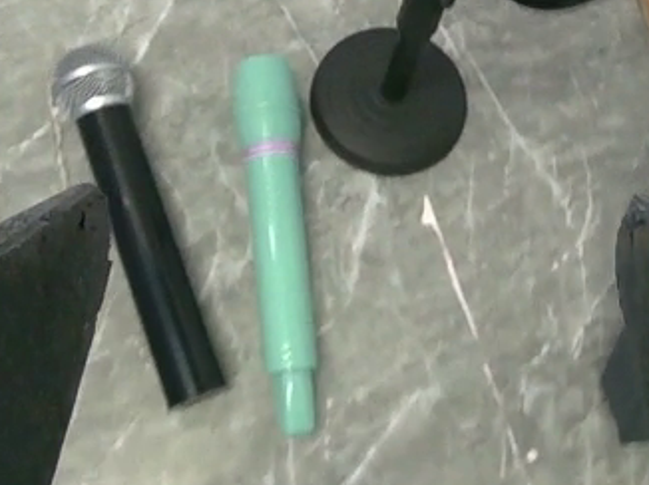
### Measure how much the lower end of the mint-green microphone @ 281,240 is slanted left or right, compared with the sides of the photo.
Right by 4°

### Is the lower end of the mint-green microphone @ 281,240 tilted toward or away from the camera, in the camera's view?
Toward the camera

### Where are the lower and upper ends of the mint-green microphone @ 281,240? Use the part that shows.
294,437 and 268,54

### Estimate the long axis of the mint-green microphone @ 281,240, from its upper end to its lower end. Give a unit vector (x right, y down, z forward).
x=0.09, y=0.98, z=-0.20

